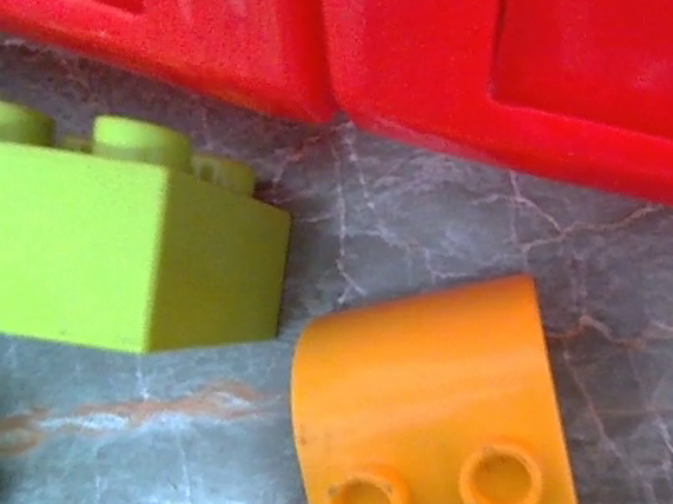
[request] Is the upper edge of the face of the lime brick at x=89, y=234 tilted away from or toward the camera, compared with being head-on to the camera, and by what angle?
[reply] Away from the camera by 6 degrees.
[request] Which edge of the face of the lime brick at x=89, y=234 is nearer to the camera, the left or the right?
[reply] The right edge.
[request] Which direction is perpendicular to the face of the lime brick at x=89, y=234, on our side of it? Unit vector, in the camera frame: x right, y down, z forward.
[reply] (-0.30, -0.08, -0.95)
